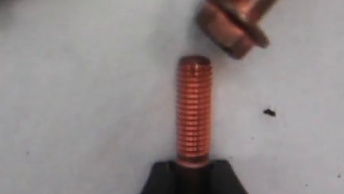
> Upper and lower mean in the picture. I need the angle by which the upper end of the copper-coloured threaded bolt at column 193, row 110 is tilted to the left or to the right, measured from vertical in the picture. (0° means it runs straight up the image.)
Right by 1 degree
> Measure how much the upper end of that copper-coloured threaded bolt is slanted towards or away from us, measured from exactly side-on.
Towards by 23 degrees
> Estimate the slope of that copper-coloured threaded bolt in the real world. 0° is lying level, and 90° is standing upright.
5 degrees
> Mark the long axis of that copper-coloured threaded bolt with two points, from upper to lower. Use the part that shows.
column 194, row 56 and column 192, row 167
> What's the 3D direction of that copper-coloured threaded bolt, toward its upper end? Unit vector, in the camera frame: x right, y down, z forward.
[0.00, -0.94, -0.34]
